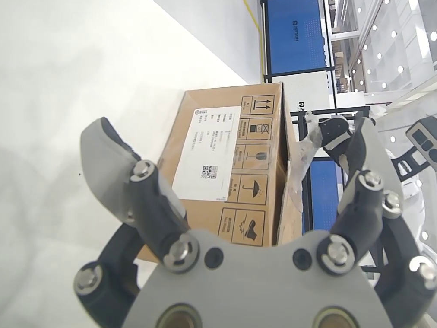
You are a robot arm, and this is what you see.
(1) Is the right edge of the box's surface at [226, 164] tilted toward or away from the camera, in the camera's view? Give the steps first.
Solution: Normal (right, down, forward): x=-0.43, y=-0.21, z=-0.88
Result: Toward the camera.
